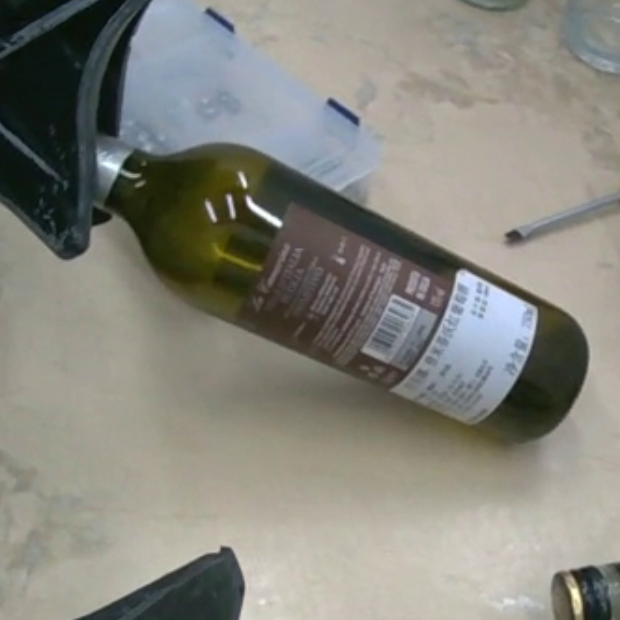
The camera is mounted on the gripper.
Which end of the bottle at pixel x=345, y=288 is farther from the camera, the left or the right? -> right
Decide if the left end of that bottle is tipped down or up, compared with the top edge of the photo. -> up
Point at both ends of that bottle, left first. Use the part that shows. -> x=88, y=160 and x=574, y=402
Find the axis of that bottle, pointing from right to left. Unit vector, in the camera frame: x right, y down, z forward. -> x=-0.89, y=-0.43, z=-0.14
